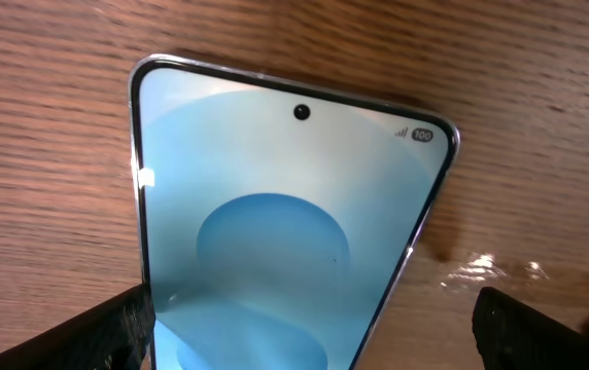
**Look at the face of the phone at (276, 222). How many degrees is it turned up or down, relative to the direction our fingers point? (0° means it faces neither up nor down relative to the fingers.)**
2 degrees down

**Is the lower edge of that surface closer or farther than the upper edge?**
farther

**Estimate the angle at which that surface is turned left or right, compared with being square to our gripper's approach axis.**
2 degrees right

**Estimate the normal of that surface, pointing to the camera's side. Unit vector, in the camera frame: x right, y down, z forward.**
(-0.03, 0.46, -0.89)

